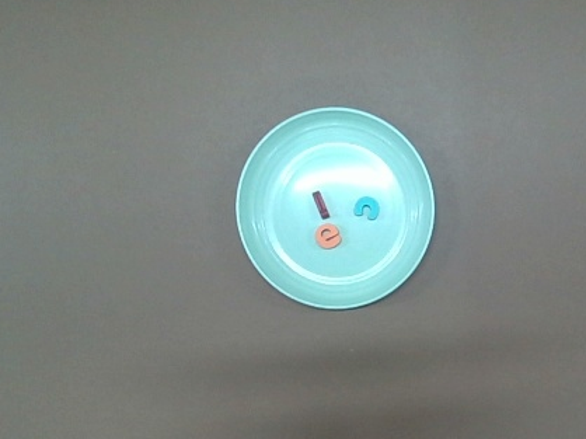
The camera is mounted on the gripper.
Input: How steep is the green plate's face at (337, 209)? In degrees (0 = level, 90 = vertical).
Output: 1 deg
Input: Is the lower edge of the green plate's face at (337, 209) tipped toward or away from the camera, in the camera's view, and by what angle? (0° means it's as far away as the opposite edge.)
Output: 3 deg toward
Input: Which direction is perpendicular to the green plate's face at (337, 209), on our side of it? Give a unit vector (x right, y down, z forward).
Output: x=-0.13, y=-0.03, z=-0.99
